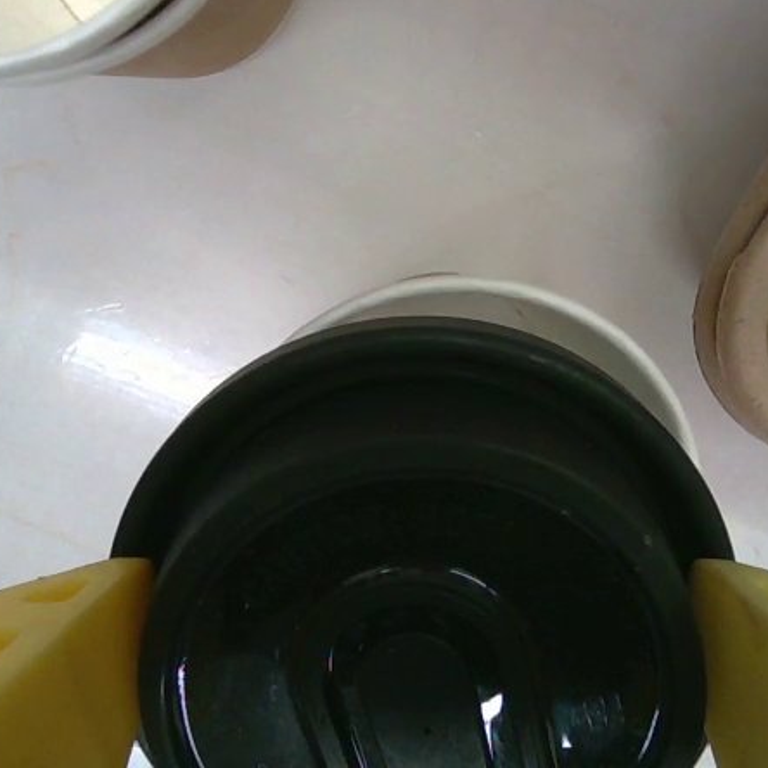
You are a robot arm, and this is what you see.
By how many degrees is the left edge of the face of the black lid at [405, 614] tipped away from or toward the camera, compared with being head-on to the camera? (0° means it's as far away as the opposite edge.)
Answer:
Away from the camera by 1°
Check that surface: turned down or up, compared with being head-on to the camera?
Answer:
Down
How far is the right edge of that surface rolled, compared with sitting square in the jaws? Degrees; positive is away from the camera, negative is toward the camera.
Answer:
0
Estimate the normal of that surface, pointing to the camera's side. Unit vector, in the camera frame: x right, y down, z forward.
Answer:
x=-0.05, y=0.19, z=-0.98
